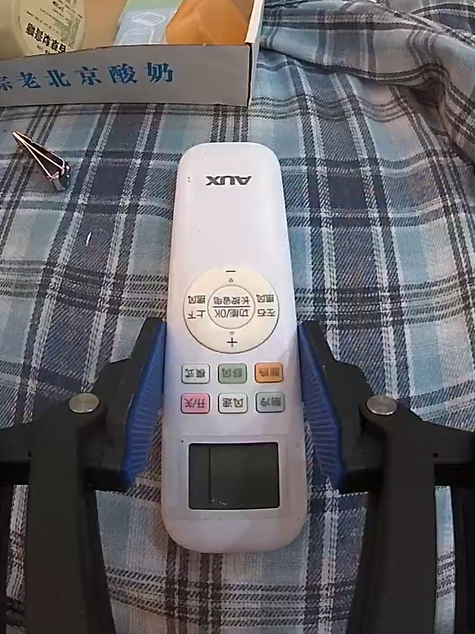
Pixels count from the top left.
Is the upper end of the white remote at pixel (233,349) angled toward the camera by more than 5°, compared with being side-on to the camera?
no
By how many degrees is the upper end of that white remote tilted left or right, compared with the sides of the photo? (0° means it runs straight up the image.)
1° left
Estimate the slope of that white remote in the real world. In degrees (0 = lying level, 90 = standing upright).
1°
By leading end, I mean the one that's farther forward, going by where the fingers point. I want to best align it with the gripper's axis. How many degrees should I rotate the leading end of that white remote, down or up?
turn it 44° down
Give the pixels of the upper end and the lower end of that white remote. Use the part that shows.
(229,143) and (236,552)
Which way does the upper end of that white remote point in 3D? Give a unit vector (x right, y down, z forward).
(-0.02, -0.95, 0.31)
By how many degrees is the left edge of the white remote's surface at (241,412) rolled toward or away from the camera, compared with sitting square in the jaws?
3° away from the camera
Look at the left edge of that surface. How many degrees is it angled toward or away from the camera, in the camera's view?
0°
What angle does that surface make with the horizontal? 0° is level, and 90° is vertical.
1°
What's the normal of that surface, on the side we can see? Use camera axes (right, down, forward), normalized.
(-0.02, -0.32, -0.95)
